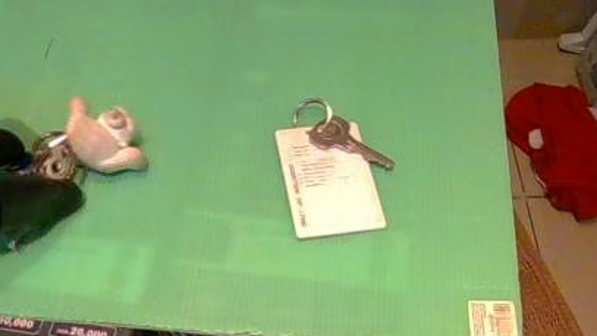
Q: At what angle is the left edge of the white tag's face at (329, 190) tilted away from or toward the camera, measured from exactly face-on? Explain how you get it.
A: Normal (right, down, forward): [0.04, -0.65, -0.75]
Result: 6 deg toward the camera
